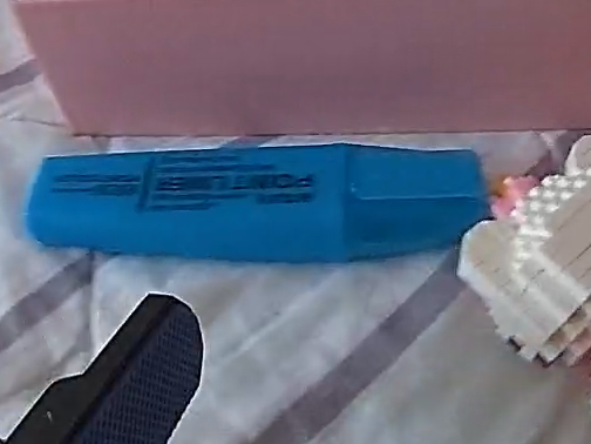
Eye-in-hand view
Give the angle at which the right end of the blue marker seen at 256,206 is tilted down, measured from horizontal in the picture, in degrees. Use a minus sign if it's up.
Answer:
0
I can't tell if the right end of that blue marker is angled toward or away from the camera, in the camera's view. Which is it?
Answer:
toward
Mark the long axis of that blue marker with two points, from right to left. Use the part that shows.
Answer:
489,200 and 25,204
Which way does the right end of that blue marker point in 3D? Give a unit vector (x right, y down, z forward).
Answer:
(0.98, -0.02, -0.19)
